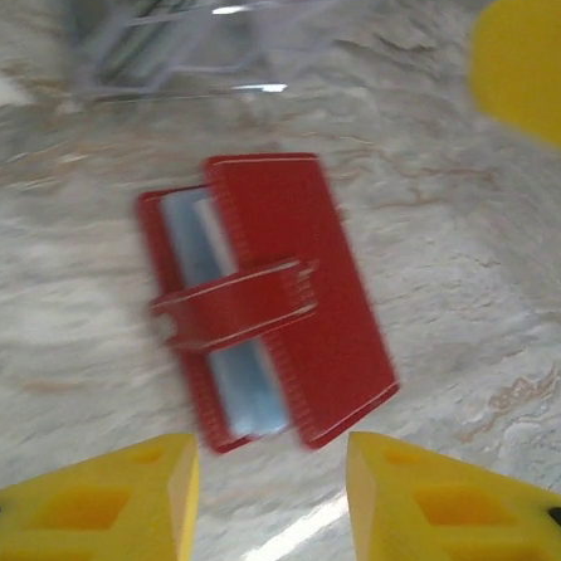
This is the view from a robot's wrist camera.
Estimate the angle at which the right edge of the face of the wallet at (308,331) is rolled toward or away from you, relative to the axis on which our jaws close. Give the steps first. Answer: Normal (right, down, forward): [0.66, -0.27, -0.70]
Line between the fingertips: [1.00, 0.00, 0.02]
Result: 41 degrees away from me
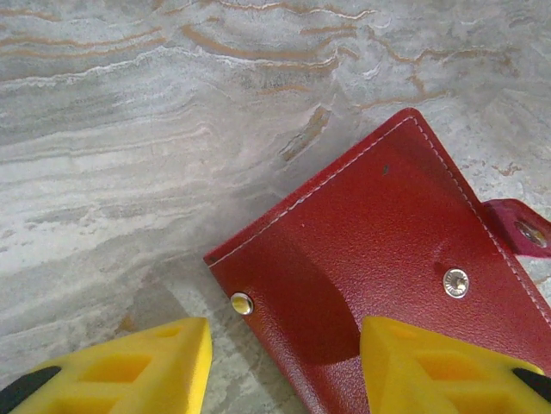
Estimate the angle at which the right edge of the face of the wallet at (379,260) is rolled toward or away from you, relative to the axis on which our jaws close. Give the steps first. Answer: Normal (right, down, forward): [0.18, -0.08, -0.98]
Line between the fingertips: [1.00, 0.00, -0.03]
Result: 12 degrees away from me
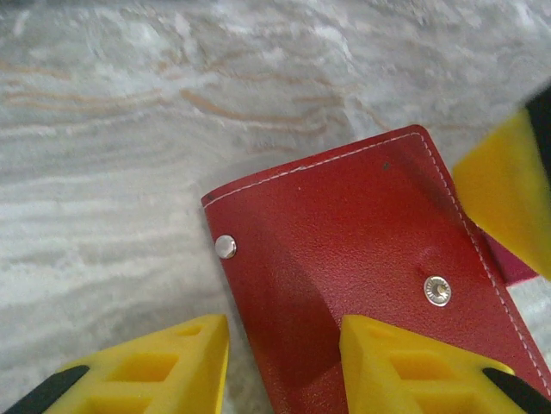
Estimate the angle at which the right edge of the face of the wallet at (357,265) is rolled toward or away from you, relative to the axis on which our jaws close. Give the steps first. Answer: Normal (right, down, forward): [0.15, -0.23, -0.96]
Line between the fingertips: [1.00, 0.00, -0.03]
Result: 10 degrees away from me
